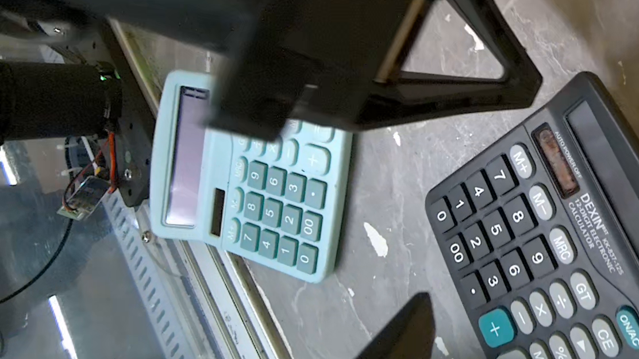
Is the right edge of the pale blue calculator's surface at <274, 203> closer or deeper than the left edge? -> closer
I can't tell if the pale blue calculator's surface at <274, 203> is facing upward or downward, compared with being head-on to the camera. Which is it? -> down
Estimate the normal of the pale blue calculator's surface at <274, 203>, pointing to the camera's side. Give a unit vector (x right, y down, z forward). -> (-0.70, 0.16, -0.69)
